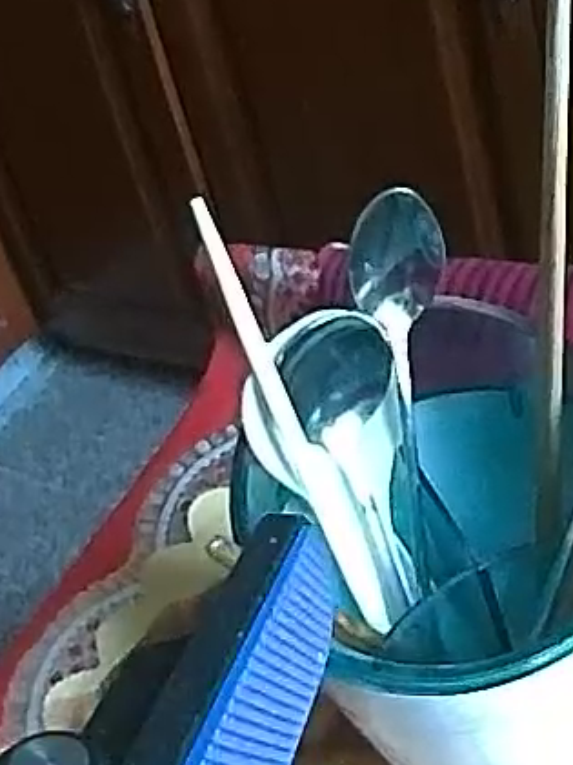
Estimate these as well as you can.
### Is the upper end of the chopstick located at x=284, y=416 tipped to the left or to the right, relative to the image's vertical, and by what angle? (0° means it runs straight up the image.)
24° to the left

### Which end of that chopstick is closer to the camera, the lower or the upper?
the upper end

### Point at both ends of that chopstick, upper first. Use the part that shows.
x=191, y=198 and x=387, y=629

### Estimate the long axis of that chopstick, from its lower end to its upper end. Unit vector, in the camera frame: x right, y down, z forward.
[-0.39, -0.88, -0.28]

